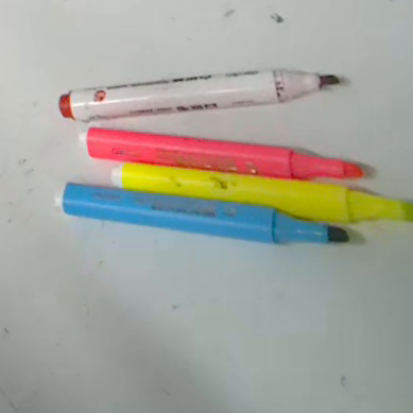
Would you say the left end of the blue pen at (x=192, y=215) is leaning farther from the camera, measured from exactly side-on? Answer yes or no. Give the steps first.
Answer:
Ends: left (x=60, y=198); right (x=348, y=236)
Axis, right to left (right, down, forward): (-0.97, -0.05, 0.23)
Result: yes
